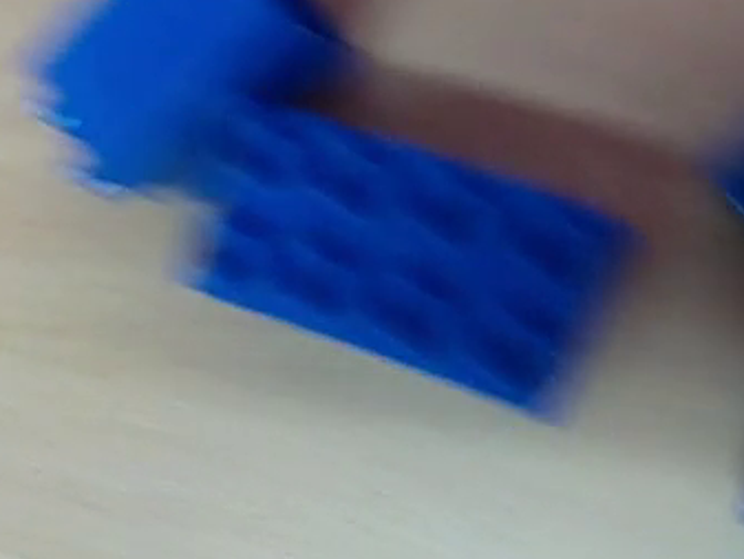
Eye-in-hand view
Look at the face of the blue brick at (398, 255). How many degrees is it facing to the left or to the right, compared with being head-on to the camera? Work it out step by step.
Normal (right, down, forward): x=-0.31, y=-0.07, z=-0.95
Result: to the left by 17°

